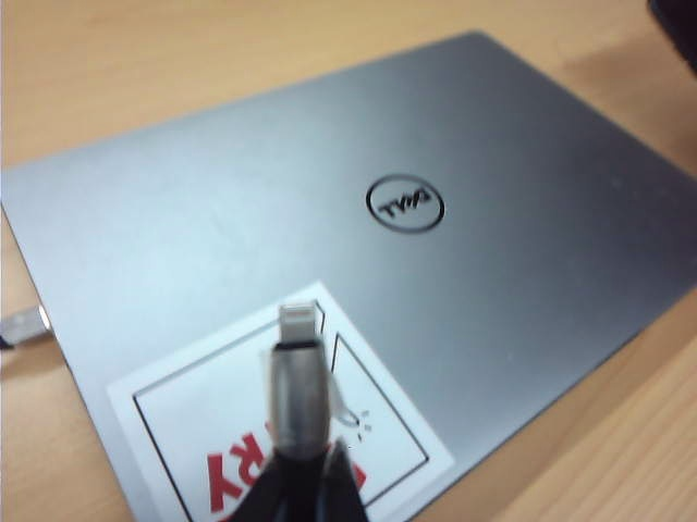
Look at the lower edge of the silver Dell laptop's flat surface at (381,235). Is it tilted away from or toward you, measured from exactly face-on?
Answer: toward me
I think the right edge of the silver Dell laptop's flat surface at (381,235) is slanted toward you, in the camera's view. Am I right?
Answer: no
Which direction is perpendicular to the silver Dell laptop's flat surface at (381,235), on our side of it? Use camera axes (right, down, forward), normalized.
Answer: x=0.09, y=-0.60, z=-0.79
